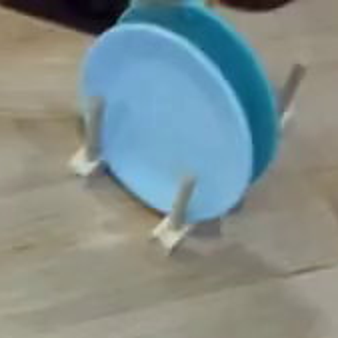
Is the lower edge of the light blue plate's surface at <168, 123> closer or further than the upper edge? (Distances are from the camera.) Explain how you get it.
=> Normal (right, down, forward): x=-0.58, y=0.50, z=-0.64
Result: further
